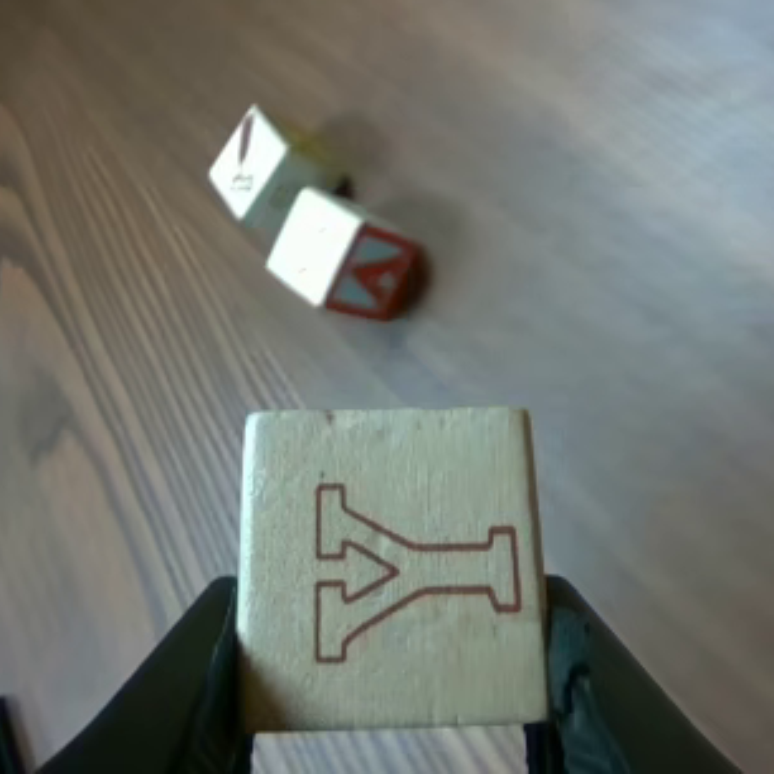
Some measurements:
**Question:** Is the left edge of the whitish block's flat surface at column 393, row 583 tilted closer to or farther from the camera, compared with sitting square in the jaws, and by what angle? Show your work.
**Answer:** Normal (right, down, forward): x=0.02, y=-0.27, z=-0.96
Line between the fingertips: x=1.00, y=0.01, z=-0.02
Result: closer by 2°

